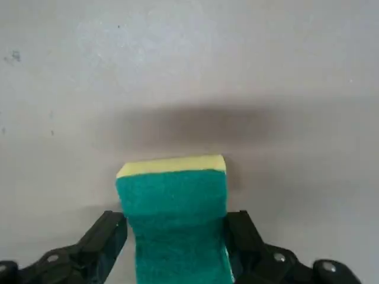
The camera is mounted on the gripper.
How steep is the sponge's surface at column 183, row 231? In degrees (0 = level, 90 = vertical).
0 degrees

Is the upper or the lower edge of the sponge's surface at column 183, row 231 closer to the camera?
the upper edge

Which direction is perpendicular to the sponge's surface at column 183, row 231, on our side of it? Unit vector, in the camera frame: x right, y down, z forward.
x=-0.02, y=0.24, z=-0.97

